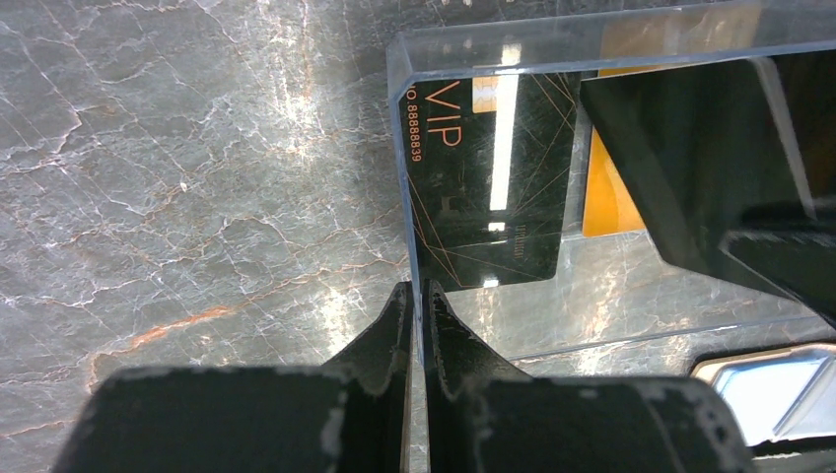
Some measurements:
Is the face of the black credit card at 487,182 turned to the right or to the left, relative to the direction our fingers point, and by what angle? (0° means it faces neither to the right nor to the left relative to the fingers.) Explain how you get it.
Normal (right, down, forward): (0.08, 0.56, -0.82)
Fingers: (0.01, -0.77, 0.64)
Result: To the right by 5°.
